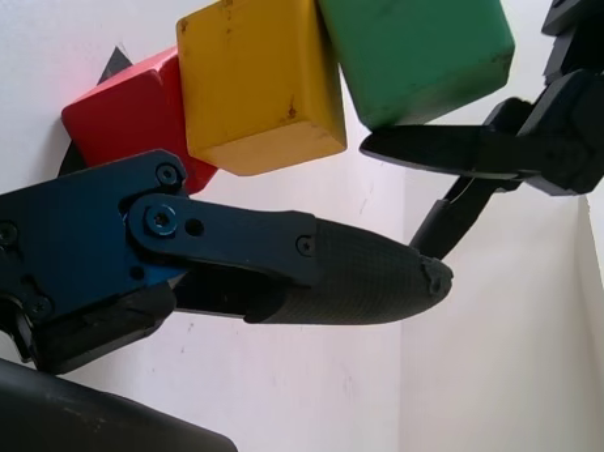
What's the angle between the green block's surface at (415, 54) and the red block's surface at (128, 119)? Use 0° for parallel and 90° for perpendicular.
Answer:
22 deg
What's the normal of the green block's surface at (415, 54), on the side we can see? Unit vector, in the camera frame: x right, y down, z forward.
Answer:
(-0.16, 0.09, -0.98)
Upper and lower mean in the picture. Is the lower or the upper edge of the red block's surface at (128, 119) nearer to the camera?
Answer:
the upper edge
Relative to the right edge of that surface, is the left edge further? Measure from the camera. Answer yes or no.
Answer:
yes
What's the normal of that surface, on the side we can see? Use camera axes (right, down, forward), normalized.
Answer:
(-0.24, 0.45, -0.86)
